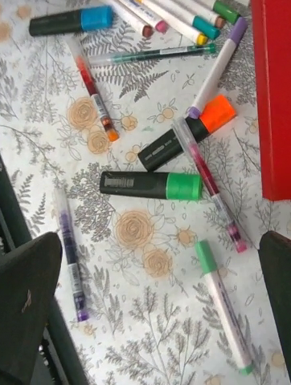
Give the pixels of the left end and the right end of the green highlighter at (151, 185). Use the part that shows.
(99, 182) and (202, 188)
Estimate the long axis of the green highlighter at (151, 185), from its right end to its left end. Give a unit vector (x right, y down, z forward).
x=-0.94, y=-0.06, z=0.34
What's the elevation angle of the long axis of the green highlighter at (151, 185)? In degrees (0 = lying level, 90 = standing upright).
3 degrees.
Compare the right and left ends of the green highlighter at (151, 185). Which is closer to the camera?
Right.
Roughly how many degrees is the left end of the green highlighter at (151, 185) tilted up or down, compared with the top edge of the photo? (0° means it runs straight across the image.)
Up by 3 degrees.
